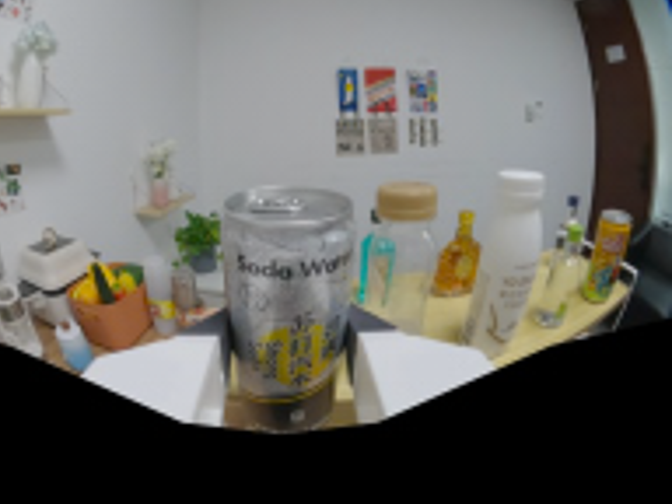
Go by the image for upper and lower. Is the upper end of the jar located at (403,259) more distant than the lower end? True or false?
false
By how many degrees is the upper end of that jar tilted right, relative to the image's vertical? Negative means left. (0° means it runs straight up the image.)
5
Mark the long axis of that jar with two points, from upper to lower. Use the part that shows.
(407,183) and (392,333)
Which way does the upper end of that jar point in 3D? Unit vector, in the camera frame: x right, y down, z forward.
x=0.02, y=-0.94, z=-0.34
